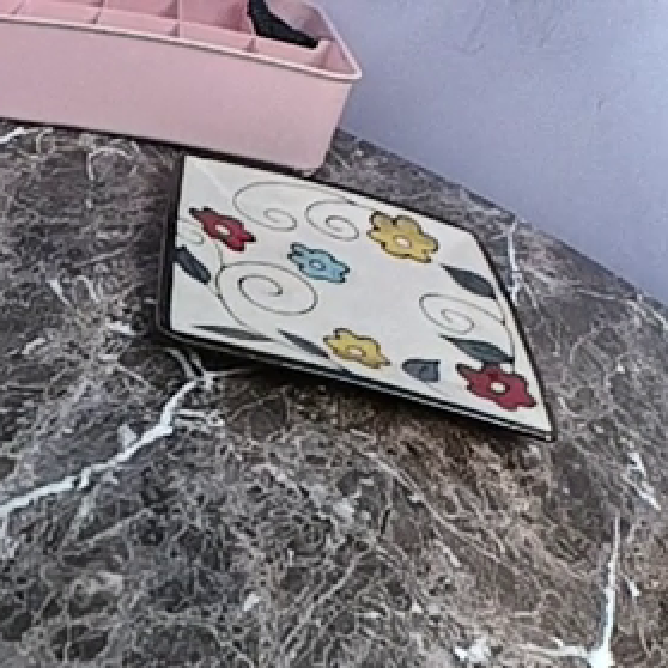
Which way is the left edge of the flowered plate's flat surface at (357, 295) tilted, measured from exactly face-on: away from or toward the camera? Toward the camera
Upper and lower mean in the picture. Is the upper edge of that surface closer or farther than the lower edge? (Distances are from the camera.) Farther
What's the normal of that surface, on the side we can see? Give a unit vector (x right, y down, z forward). x=0.31, y=-0.79, z=-0.53
